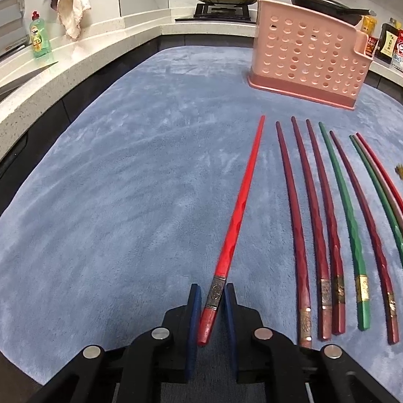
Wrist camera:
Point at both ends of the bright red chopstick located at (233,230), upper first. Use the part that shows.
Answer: (263,115) and (199,345)
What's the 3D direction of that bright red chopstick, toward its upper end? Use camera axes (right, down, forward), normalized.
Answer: [0.30, -0.74, 0.60]
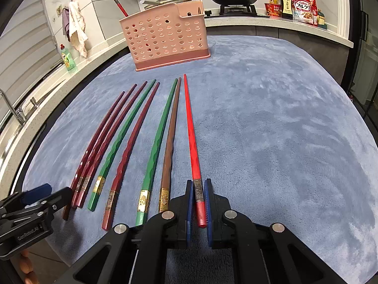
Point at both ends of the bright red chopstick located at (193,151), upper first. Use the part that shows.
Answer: (184,74) and (203,228)
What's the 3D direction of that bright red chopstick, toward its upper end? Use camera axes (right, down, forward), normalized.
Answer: [-0.07, -0.73, 0.67]
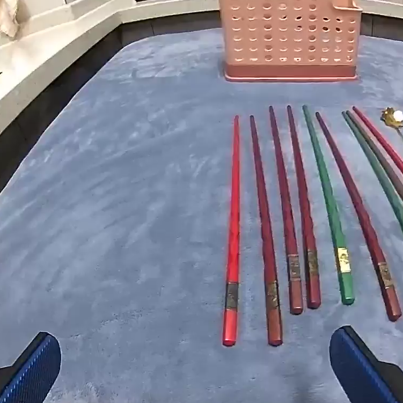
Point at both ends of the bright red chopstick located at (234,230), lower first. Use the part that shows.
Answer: (228,345) and (236,115)
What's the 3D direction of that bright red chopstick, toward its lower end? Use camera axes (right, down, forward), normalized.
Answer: [-0.09, 0.69, -0.72]
